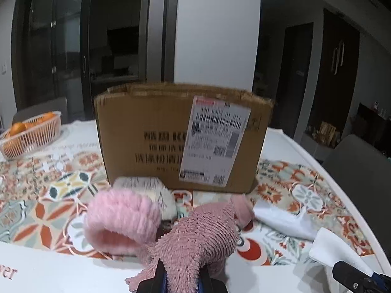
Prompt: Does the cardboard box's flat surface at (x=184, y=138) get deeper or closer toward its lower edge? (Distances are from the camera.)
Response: deeper

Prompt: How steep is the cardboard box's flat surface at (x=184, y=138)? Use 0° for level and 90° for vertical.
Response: 89°

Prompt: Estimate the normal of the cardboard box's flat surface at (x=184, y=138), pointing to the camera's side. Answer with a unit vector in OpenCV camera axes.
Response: [0.03, 0.41, -0.91]

